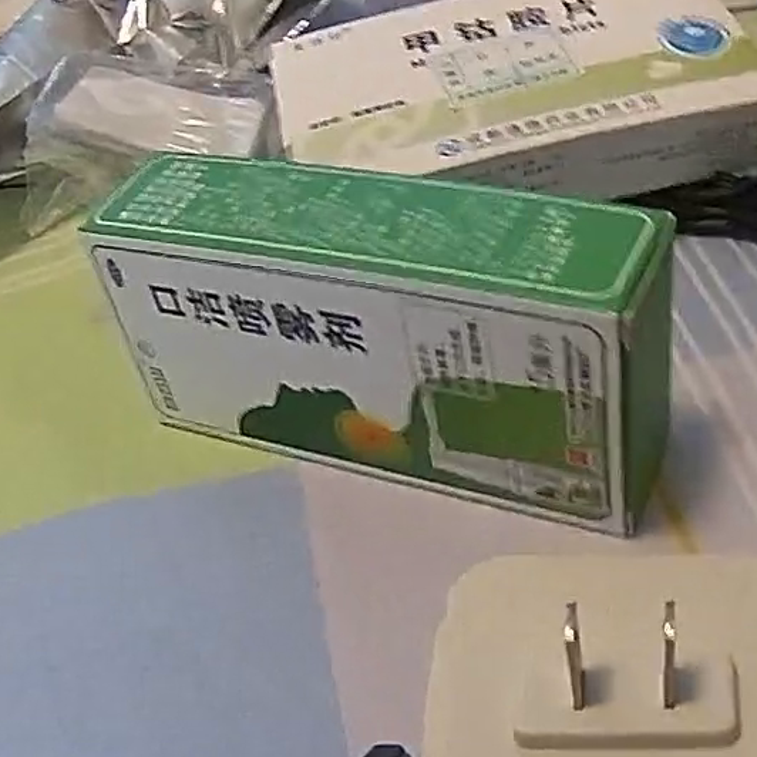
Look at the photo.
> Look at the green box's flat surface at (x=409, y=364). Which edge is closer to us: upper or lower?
Upper
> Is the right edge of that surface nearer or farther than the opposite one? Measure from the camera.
Nearer
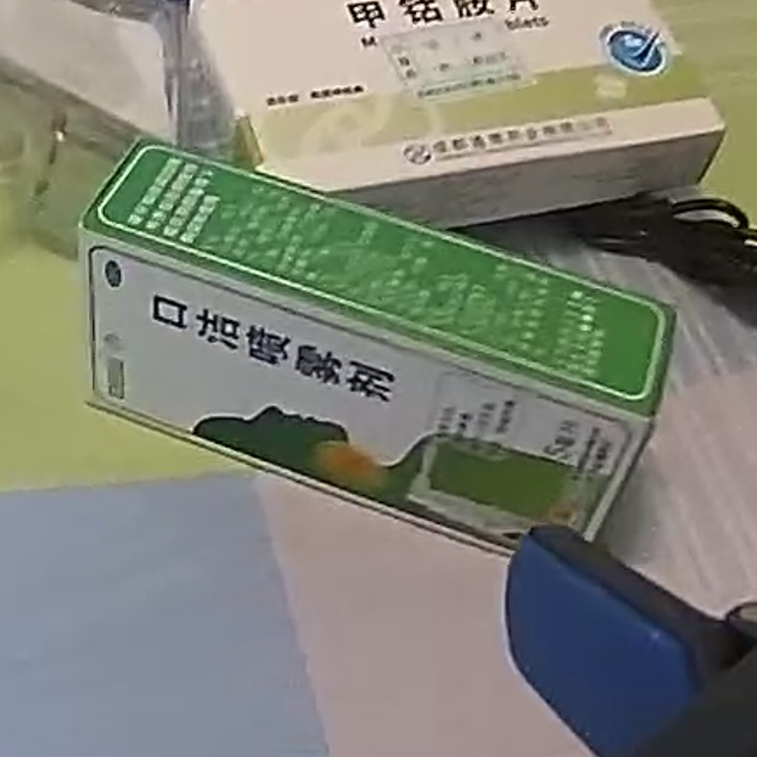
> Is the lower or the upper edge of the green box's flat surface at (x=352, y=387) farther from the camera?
Lower
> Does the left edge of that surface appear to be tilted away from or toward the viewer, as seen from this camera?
Away
